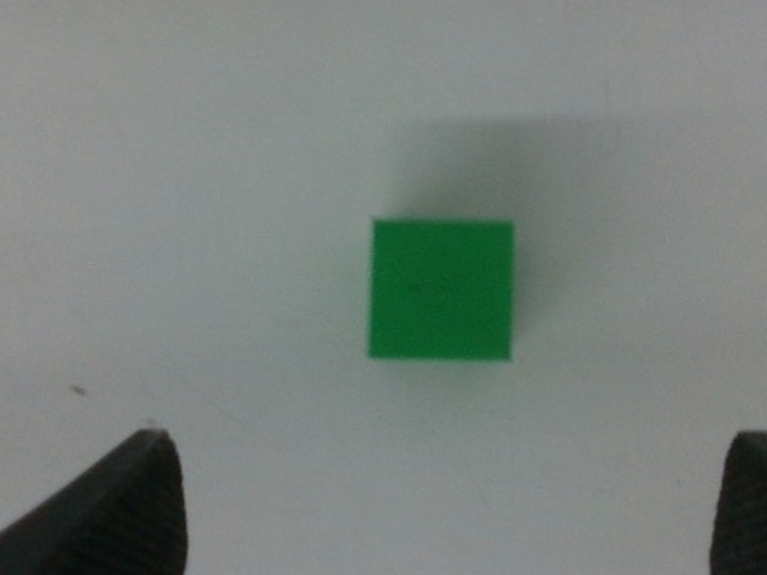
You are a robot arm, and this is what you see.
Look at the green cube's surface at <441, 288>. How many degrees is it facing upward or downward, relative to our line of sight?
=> upward by 1 deg
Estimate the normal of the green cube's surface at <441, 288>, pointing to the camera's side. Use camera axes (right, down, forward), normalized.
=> x=-0.01, y=-0.02, z=-1.00
